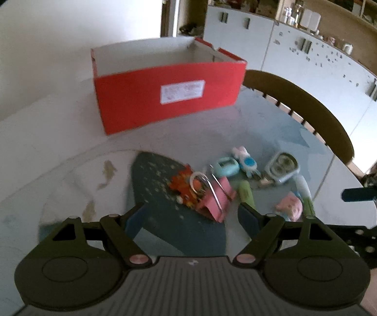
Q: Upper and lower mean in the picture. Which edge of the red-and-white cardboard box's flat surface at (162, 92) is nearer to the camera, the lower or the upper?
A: upper
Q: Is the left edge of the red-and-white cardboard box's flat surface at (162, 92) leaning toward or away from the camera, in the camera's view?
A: toward
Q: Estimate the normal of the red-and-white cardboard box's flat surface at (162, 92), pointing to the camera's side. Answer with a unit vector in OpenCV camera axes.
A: x=0.46, y=0.74, z=-0.49
